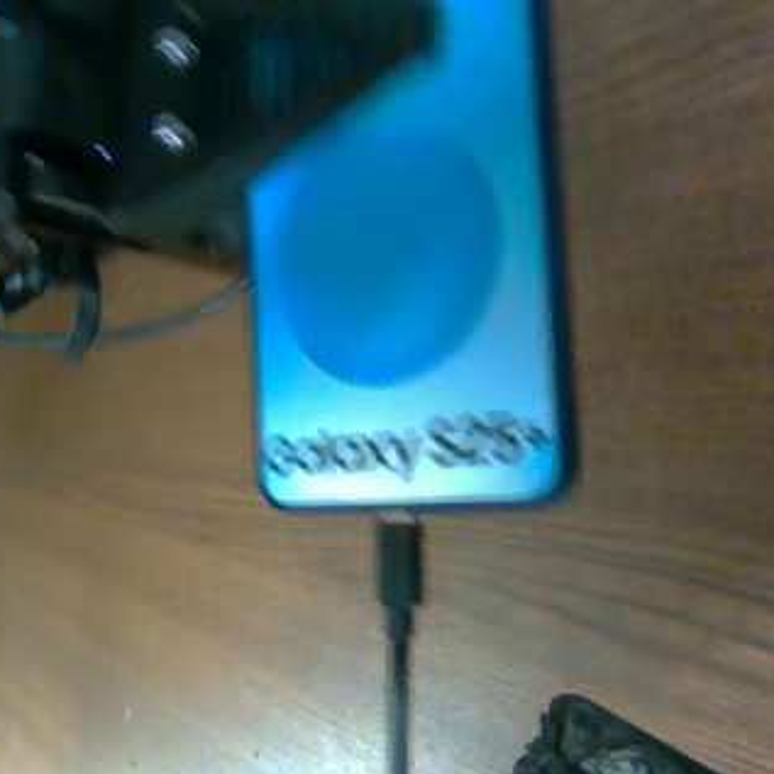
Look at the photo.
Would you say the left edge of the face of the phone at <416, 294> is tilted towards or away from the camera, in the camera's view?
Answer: Away
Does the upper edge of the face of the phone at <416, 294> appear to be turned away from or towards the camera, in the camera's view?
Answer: Away
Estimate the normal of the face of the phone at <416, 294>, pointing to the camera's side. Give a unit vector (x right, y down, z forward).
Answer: x=-0.48, y=-0.09, z=-0.87
